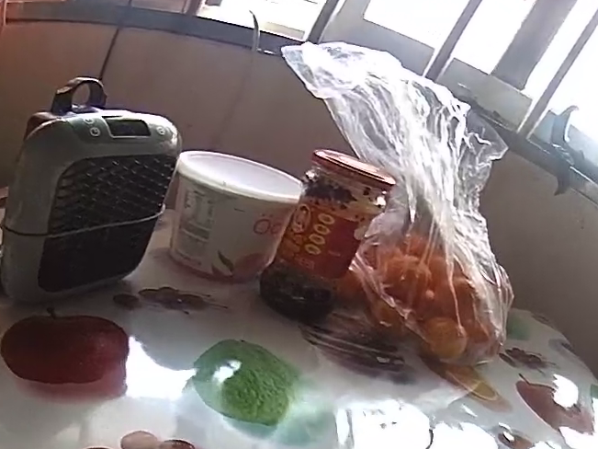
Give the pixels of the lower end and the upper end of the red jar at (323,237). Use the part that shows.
(286,317) and (361,159)

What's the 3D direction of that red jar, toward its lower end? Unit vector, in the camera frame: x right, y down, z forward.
(-0.37, 0.89, 0.28)

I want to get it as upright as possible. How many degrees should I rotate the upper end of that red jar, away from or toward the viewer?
turn it 1 deg toward the viewer

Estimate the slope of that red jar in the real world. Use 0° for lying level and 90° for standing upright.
88 deg

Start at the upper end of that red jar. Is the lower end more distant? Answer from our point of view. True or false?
true

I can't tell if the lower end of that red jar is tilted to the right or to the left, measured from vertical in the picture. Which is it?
left

